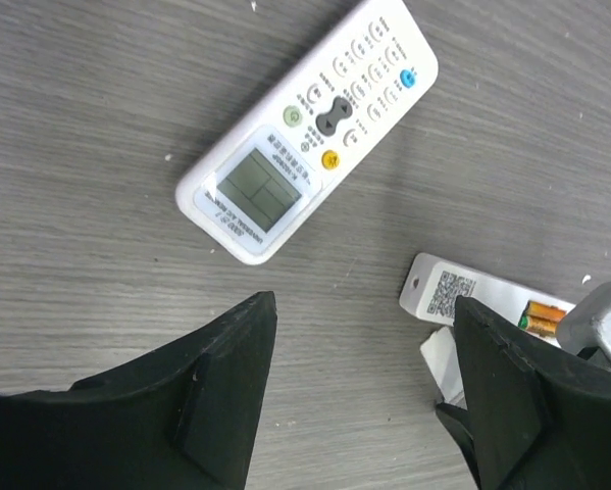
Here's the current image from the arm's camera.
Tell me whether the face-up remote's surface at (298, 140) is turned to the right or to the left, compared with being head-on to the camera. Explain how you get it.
Normal (right, down, forward): [0.35, 0.26, -0.90]
Result: To the right.

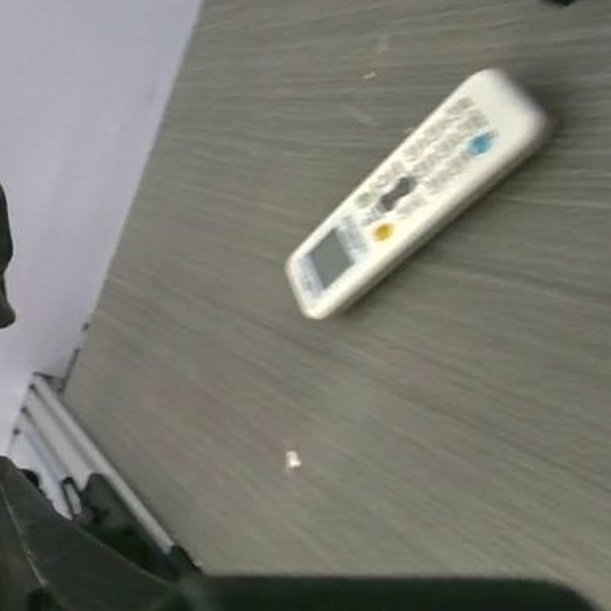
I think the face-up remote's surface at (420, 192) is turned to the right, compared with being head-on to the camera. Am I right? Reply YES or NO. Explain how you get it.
Normal (right, down, forward): [-0.72, -0.23, -0.65]
Result: NO

